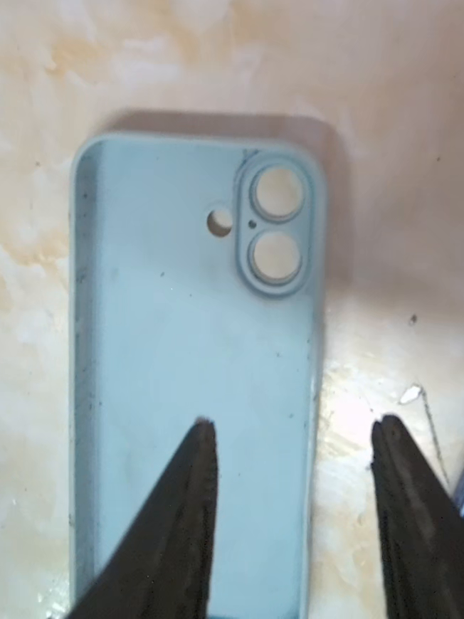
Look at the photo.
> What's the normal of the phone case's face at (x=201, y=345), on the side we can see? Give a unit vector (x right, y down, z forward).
x=-0.24, y=0.34, z=-0.91
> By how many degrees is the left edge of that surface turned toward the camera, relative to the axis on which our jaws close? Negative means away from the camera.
-6
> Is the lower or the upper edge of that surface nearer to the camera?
The upper edge
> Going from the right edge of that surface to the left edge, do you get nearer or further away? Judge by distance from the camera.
Further away
